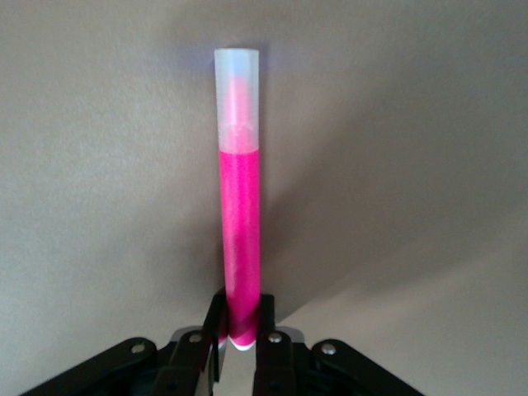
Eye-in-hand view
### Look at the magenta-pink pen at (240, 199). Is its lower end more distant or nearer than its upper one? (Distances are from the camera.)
more distant

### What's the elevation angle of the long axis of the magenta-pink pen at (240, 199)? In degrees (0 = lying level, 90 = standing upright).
0 degrees

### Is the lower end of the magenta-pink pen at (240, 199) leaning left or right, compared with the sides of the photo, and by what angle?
right by 1 degree

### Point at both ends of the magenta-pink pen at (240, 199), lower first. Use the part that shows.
(244, 350) and (237, 49)

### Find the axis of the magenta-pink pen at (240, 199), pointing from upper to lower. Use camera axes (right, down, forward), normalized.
x=-0.01, y=0.94, z=0.35

